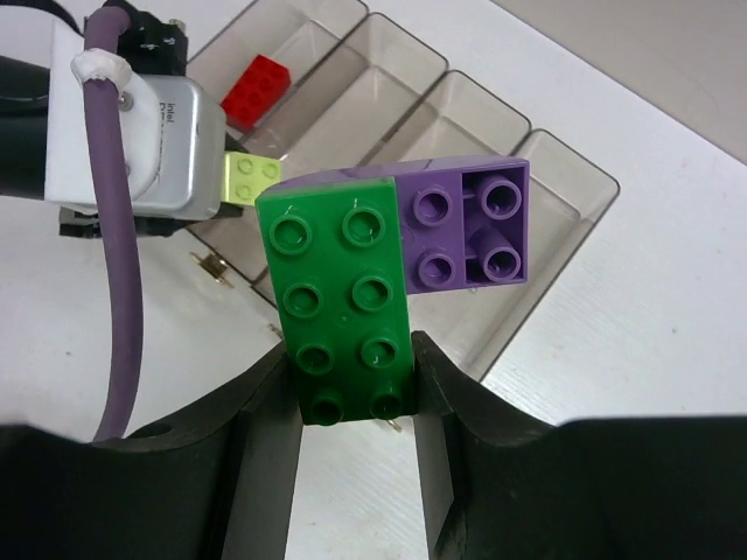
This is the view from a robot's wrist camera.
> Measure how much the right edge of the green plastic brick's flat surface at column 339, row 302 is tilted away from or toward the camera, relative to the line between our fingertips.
3 degrees away
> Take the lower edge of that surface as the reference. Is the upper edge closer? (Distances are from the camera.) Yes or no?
yes
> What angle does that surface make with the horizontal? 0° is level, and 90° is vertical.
34 degrees
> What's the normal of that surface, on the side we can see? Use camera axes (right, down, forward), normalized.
x=0.04, y=0.35, z=-0.94
